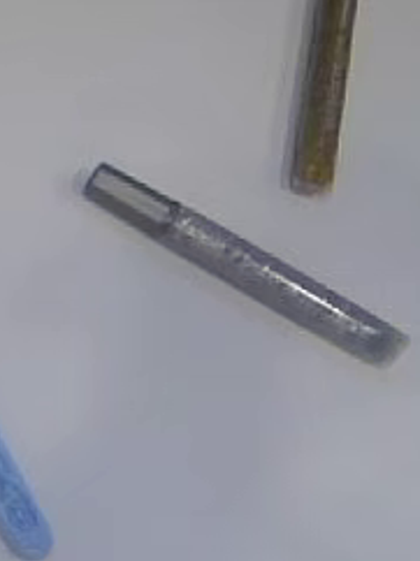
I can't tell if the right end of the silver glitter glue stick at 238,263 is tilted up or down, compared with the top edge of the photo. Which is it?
down
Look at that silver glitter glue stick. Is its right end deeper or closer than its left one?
deeper
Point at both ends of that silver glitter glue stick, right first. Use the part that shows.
396,357 and 91,176
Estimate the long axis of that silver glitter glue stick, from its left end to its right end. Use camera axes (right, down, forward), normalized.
[0.81, 0.53, 0.25]
